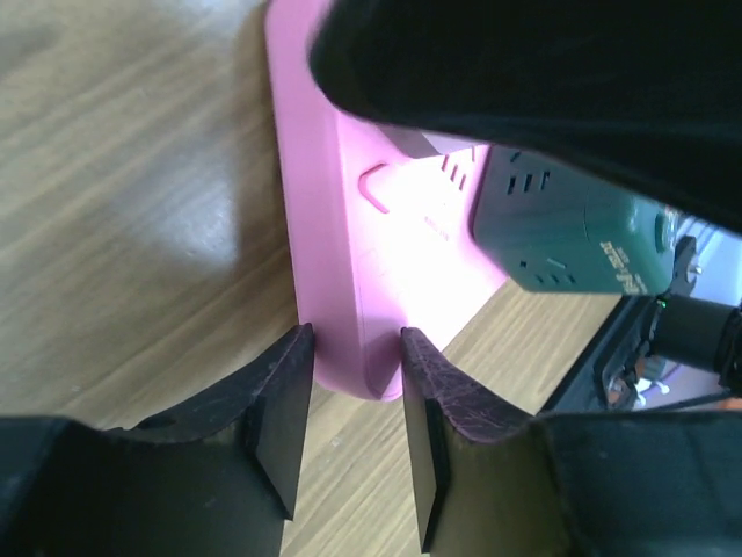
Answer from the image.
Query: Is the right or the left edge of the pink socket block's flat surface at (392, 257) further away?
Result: right
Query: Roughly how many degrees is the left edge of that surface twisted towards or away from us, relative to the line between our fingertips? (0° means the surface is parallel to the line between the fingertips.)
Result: towards by 46°
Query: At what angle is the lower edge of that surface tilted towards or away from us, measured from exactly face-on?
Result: away by 1°
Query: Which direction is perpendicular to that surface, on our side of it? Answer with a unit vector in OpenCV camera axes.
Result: [0.71, 0.04, -0.70]
